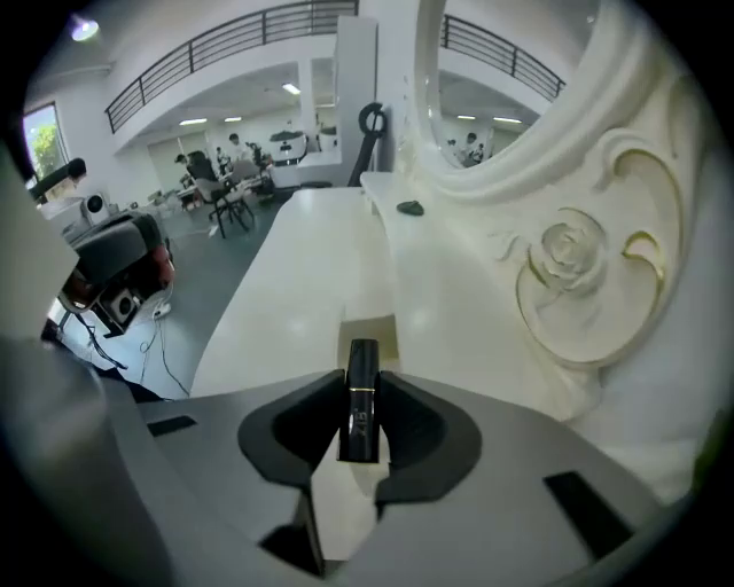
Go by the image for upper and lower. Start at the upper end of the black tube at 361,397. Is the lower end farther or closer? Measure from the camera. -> closer
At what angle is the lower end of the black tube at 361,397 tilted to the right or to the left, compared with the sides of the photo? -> 5° left
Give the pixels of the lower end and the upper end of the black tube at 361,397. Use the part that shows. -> 355,462 and 366,339
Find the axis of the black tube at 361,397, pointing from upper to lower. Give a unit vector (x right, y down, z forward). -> x=-0.07, y=0.72, z=-0.69
